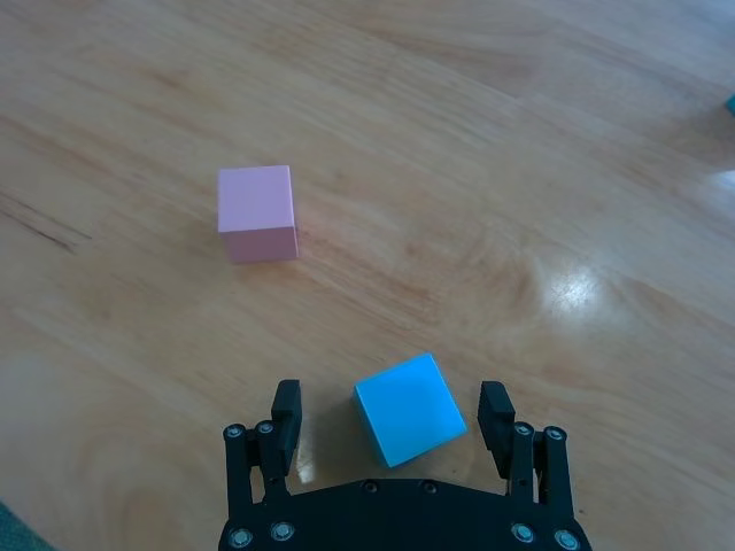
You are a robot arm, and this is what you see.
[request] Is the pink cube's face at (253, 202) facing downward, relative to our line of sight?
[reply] no
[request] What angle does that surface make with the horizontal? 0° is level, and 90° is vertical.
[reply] 1 degree
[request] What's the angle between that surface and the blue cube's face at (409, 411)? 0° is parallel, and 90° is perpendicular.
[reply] 1 degree
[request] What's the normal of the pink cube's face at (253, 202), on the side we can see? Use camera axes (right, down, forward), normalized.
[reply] [0.06, -0.38, -0.92]
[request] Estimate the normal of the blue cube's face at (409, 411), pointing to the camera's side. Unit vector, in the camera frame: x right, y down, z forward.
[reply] [0.05, -0.39, -0.92]
